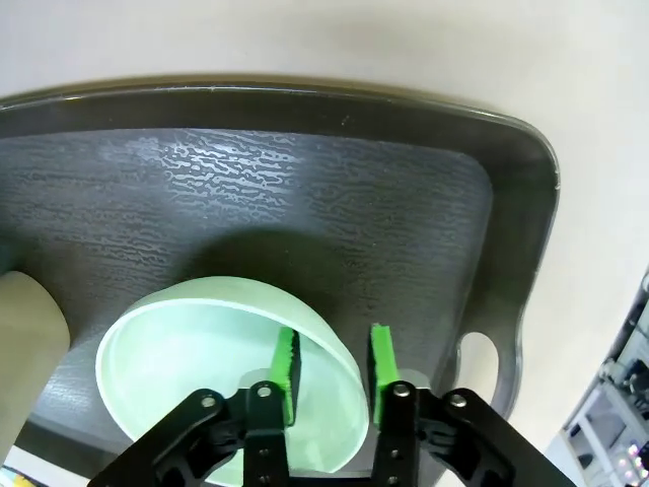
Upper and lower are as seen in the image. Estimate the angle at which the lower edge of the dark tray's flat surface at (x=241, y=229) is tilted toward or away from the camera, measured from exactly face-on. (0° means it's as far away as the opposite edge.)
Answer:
Away by 22°
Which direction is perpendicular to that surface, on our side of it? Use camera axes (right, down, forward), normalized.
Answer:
x=0.00, y=0.40, z=-0.92
